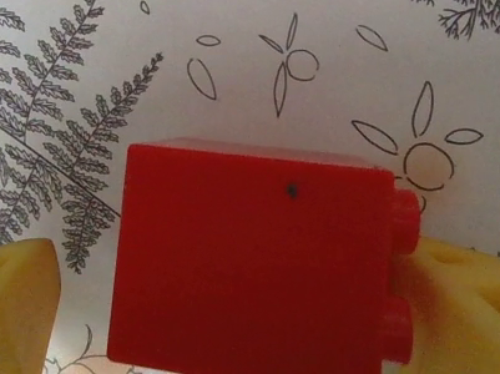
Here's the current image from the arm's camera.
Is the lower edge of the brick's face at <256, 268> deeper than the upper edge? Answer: yes
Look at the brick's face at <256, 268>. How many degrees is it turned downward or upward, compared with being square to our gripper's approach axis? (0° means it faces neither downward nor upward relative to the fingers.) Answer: up by 31°
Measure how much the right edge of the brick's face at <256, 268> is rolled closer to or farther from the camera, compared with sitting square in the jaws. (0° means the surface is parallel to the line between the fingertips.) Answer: closer by 7°
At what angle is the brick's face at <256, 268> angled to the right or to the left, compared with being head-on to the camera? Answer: left by 2°
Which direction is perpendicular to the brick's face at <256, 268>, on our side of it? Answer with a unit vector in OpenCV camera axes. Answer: x=-0.04, y=0.12, z=-0.99
